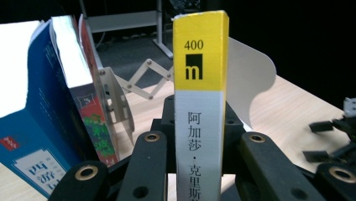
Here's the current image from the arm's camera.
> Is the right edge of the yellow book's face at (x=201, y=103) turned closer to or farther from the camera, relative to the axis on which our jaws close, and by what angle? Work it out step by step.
Normal (right, down, forward): x=-0.22, y=0.25, z=-0.94
Line between the fingertips: x=1.00, y=0.00, z=0.00
Result: 13 deg closer to the camera
